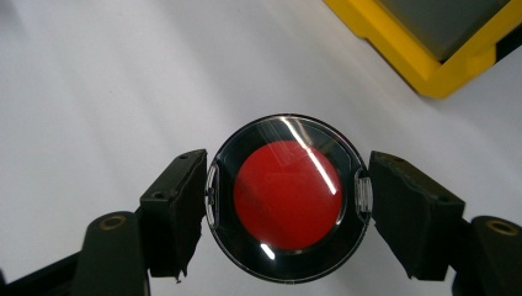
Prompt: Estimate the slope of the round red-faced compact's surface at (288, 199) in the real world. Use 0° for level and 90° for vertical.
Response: 5°

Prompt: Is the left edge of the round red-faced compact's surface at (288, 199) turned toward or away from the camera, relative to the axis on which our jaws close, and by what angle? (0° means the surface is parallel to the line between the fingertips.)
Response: 2° away from the camera

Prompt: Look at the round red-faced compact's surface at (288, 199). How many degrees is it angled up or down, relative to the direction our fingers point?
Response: 27° up

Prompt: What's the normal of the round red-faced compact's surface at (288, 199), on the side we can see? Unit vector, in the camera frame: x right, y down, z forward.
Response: x=-0.03, y=-0.16, z=-0.99

